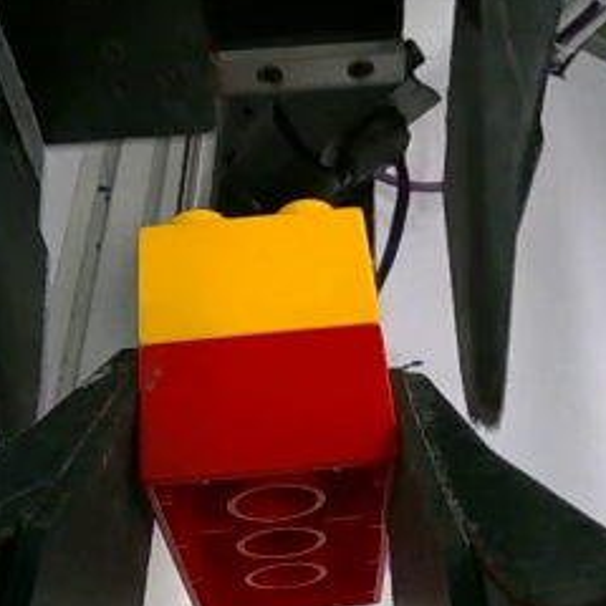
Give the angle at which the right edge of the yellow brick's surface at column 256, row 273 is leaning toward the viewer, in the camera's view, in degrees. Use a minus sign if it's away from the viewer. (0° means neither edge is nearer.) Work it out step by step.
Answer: Normal (right, down, forward): (-0.05, -0.49, -0.87)
Result: 6
